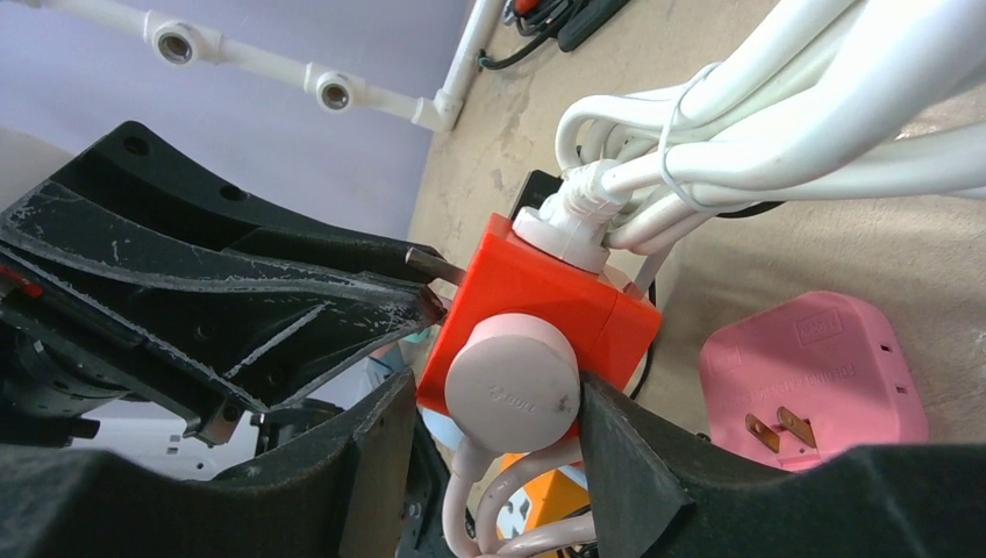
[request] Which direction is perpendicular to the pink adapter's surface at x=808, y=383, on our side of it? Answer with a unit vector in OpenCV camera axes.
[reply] [-0.89, -0.21, -0.40]
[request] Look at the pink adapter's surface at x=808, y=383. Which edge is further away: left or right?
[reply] left
